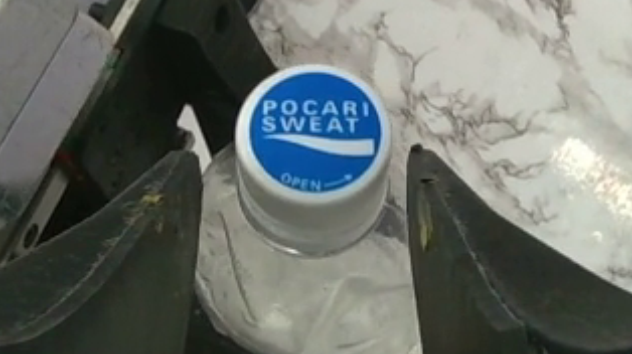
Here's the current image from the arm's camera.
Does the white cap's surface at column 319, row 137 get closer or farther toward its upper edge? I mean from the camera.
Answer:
Farther.
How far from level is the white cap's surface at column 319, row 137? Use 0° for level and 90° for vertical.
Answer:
35 degrees.
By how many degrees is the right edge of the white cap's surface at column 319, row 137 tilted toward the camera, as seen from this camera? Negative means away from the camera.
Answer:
-3
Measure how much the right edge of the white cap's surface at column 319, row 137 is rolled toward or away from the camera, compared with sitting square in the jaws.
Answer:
Away by 4 degrees.
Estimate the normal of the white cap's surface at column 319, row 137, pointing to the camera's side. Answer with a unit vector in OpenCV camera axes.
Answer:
[0.04, -0.34, -0.94]
